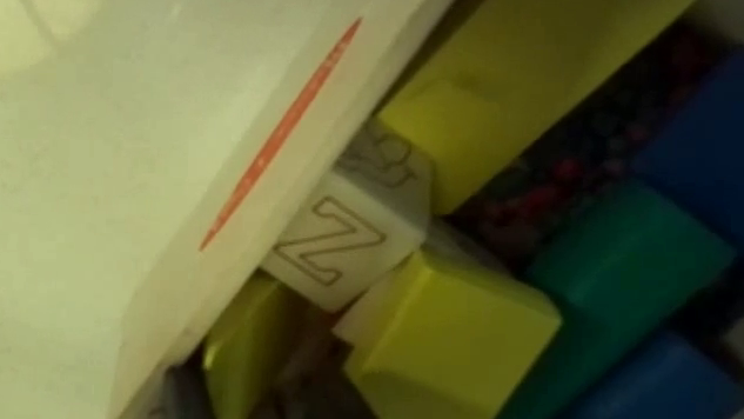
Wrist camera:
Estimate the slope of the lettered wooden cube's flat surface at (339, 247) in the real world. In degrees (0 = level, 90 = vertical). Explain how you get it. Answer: Normal (right, down, forward): [0.08, 0.47, -0.88]
Up: [0.20, 0.30, -0.93]
Result: 12°
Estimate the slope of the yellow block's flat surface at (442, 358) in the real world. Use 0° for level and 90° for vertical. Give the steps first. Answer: Normal (right, down, forward): [0.27, 0.24, -0.93]
Up: [0.20, 0.30, -0.93]
Result: 5°
